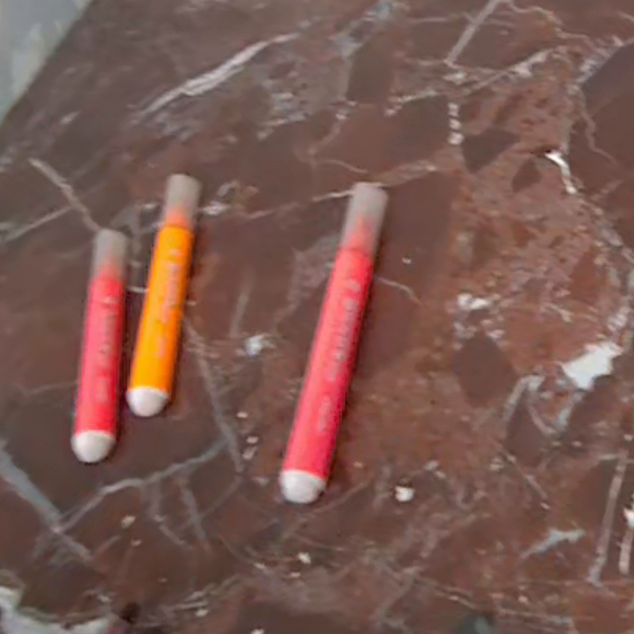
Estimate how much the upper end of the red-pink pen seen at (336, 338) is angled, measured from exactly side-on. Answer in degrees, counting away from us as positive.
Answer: 33
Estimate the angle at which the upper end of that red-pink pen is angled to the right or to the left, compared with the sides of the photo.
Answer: To the right by 13°.
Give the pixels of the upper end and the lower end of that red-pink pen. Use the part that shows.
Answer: (370, 185) and (298, 504)
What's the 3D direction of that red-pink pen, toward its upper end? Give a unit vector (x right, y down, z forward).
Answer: [0.19, -0.82, 0.54]
